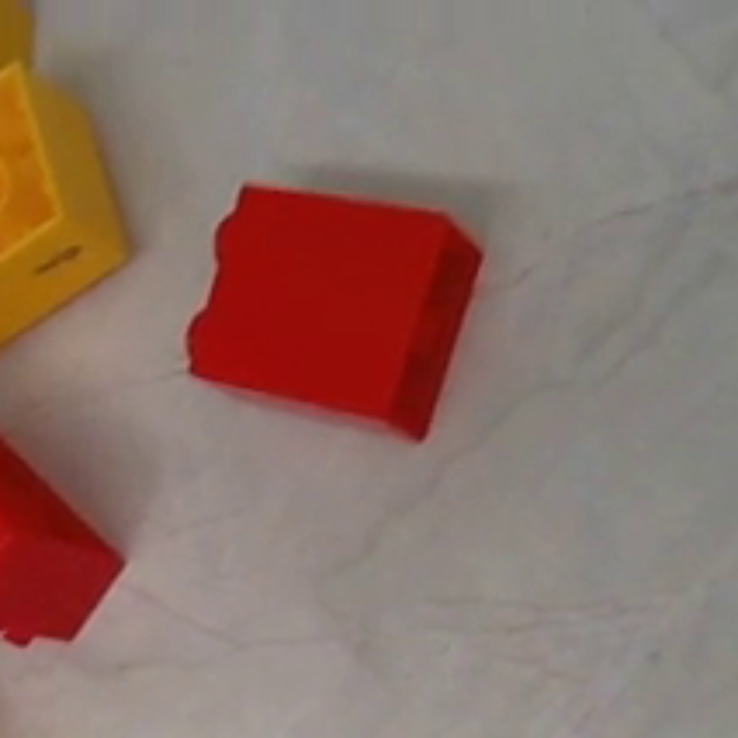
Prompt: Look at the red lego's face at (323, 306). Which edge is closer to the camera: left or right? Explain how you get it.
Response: Normal (right, down, forward): [-0.43, -0.26, -0.86]
Result: The right edge.

